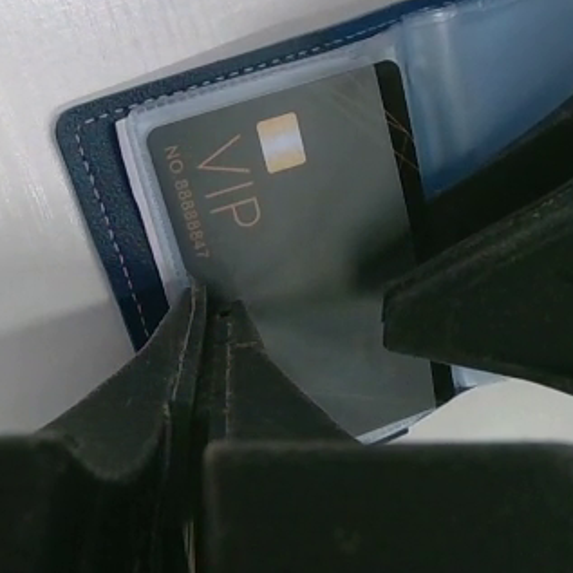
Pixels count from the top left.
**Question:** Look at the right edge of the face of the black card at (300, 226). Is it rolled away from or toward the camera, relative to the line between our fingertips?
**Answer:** Away.

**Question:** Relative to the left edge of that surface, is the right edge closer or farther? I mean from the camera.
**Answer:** Farther.

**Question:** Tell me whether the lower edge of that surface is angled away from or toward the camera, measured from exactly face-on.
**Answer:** Away.

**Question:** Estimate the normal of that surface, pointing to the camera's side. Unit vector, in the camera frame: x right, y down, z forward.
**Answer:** [0.33, 0.33, -0.89]

